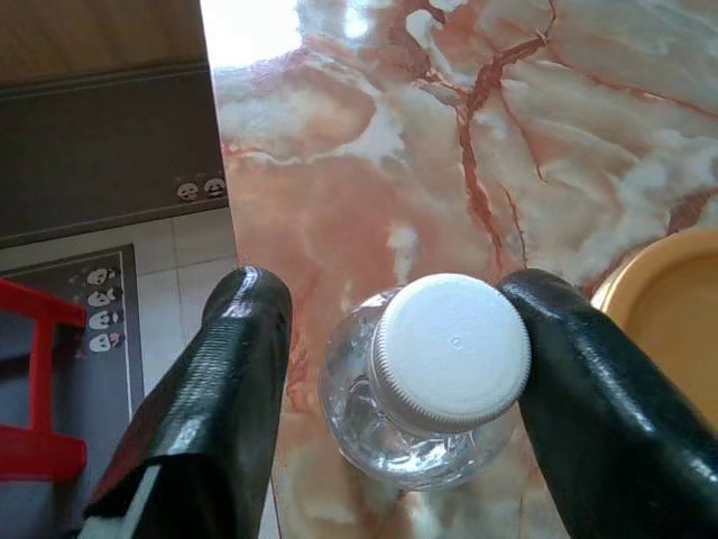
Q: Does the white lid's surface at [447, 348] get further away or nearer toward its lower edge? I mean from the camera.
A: nearer
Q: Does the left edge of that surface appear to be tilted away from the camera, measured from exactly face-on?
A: no
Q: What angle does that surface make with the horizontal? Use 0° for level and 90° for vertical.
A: 4 degrees
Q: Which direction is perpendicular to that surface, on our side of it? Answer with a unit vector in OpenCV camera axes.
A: x=0.08, y=-0.41, z=-0.91
